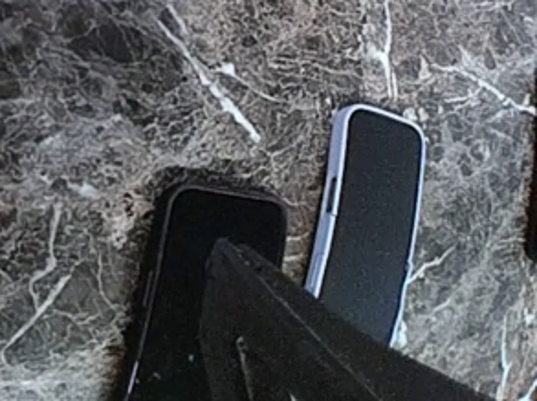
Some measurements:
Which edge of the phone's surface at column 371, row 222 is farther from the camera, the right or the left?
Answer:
right
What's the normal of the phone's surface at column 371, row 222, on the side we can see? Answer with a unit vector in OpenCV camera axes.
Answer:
[0.60, 0.01, -0.80]
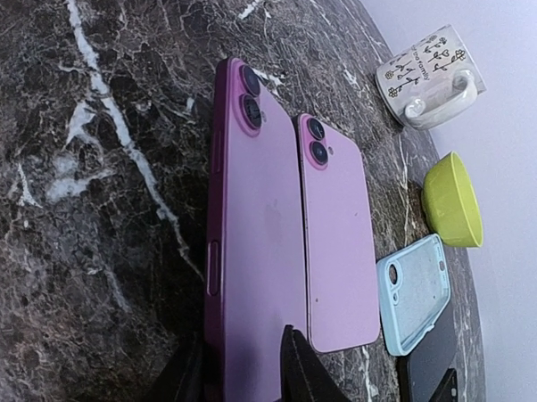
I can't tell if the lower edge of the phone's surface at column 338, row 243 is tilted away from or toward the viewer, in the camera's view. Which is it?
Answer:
toward
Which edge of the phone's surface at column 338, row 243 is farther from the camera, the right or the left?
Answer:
right
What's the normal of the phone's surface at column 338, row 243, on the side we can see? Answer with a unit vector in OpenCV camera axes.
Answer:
[0.68, -0.26, -0.68]
